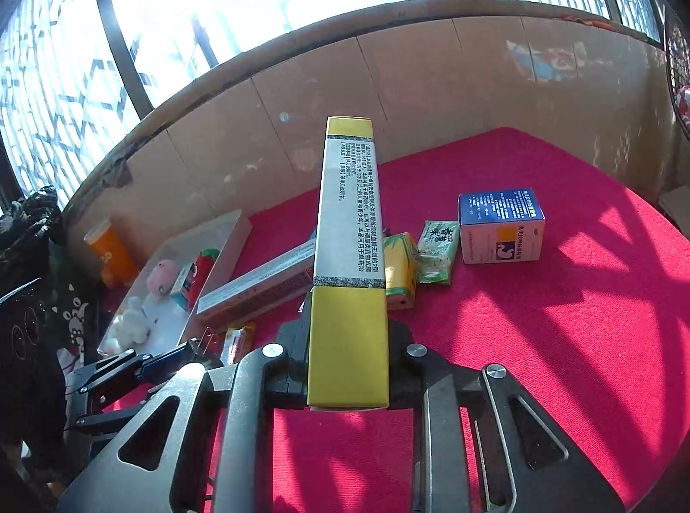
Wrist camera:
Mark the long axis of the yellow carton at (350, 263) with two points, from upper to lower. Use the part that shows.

(350, 117) and (348, 409)

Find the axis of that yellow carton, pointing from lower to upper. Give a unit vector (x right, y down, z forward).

(0.02, -0.89, 0.46)

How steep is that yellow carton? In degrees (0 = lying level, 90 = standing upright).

20°

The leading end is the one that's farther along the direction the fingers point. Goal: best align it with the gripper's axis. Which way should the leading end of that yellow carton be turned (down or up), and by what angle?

turn it 44° down

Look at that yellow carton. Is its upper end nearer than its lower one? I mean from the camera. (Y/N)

N

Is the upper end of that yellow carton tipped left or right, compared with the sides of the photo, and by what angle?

0°

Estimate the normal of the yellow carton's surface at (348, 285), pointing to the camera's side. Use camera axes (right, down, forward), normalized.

(0.02, -0.46, -0.89)

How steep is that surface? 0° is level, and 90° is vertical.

31°

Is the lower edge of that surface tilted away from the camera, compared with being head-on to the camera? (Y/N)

N

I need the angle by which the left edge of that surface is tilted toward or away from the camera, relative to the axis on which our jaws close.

1° toward the camera

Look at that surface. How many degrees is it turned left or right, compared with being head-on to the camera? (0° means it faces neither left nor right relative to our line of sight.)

2° right

